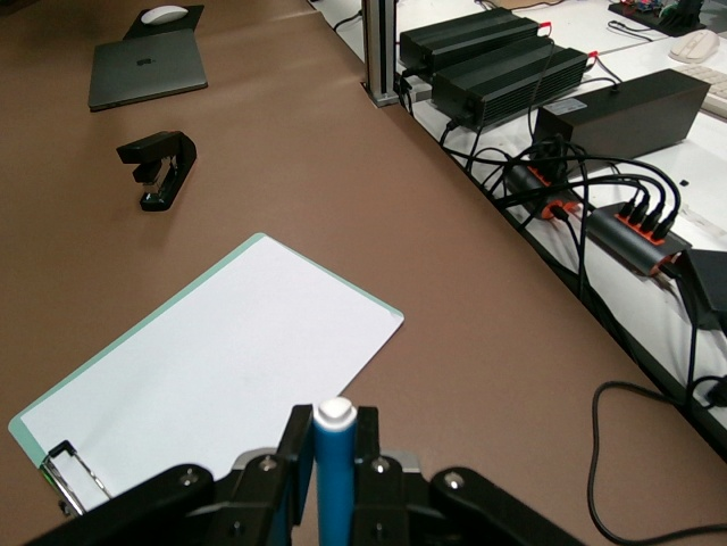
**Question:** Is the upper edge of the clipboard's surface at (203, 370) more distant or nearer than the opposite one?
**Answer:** more distant

